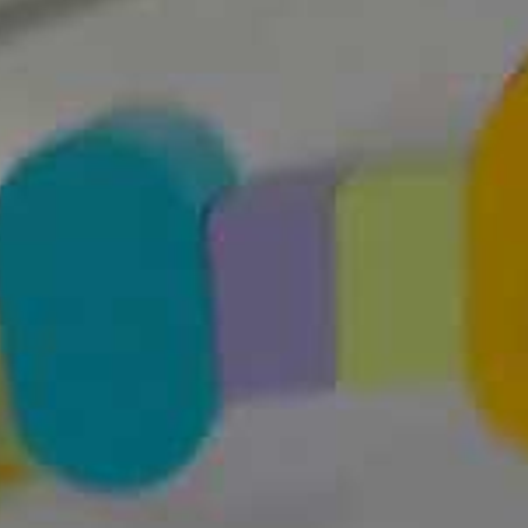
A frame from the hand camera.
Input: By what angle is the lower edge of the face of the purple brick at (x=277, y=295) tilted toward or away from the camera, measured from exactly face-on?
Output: Away from the camera by 4°
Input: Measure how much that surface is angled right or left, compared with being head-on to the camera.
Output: Left by 12°
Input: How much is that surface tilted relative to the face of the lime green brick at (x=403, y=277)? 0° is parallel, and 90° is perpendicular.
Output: 4°
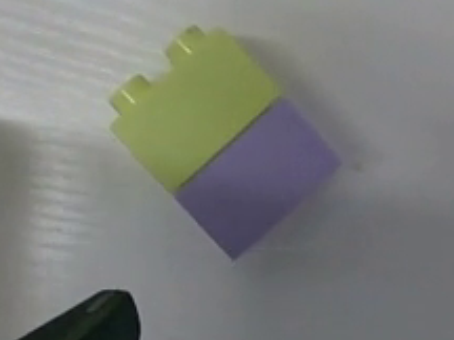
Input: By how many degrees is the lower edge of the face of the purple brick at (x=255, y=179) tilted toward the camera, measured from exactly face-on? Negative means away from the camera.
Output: -8
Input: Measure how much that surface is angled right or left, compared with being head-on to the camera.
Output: Right by 3°
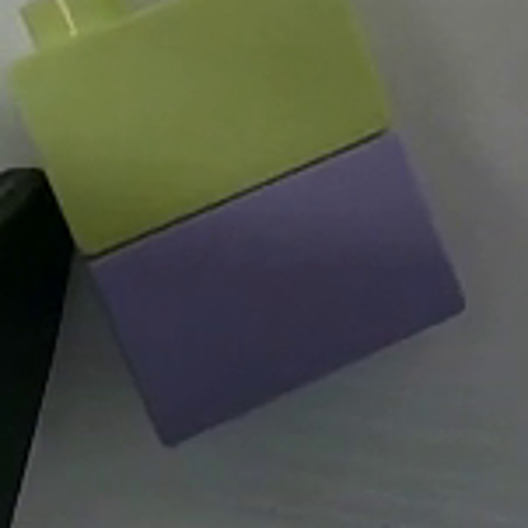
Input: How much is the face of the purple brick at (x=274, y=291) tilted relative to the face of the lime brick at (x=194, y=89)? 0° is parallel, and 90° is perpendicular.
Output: 8°
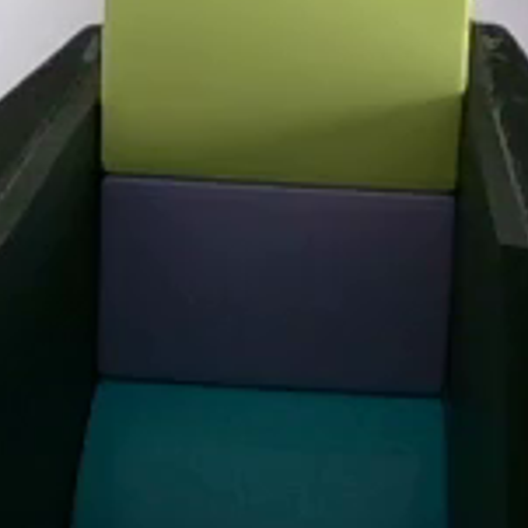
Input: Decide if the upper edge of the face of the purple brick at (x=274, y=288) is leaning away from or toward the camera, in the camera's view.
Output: Toward the camera
